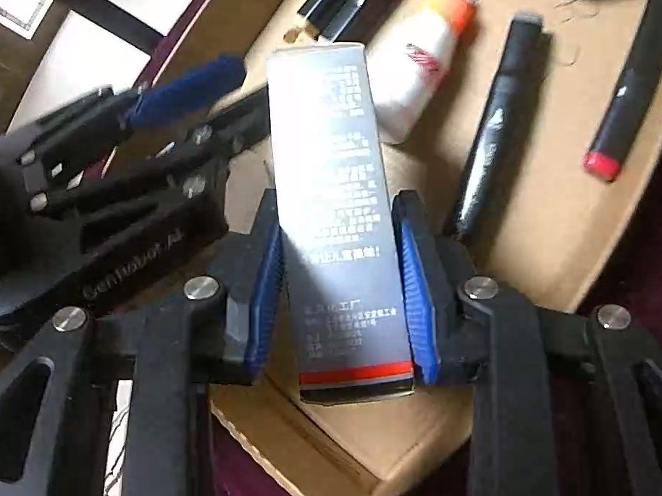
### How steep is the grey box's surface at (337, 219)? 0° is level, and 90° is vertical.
29 degrees

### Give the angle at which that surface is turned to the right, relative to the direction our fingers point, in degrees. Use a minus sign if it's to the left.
1

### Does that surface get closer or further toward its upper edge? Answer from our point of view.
further

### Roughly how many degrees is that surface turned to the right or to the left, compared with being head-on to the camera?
0 degrees

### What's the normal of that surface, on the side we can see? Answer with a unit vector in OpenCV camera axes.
(-0.01, -0.08, -1.00)

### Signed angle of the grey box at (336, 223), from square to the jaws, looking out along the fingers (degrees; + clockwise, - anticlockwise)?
-9

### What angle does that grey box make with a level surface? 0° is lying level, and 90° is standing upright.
5 degrees

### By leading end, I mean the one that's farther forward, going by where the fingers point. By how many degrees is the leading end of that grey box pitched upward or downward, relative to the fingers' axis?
50 degrees up

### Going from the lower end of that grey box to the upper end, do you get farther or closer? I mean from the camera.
farther

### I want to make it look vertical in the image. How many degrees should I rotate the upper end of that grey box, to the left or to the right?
turn it 7 degrees right

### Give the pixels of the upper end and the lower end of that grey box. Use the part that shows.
(317, 44) and (358, 399)

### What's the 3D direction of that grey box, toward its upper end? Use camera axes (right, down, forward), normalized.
(-0.11, -0.99, 0.07)

